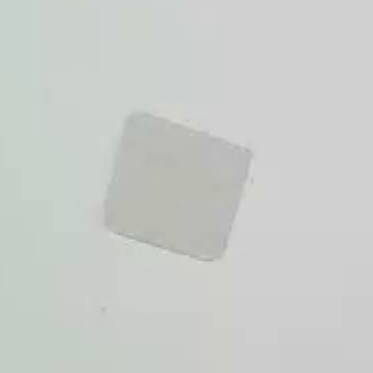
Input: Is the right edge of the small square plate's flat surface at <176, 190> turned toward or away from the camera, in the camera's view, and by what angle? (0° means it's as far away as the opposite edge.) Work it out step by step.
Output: Normal (right, down, forward): x=-0.09, y=0.09, z=-0.99
Result: 6 deg toward
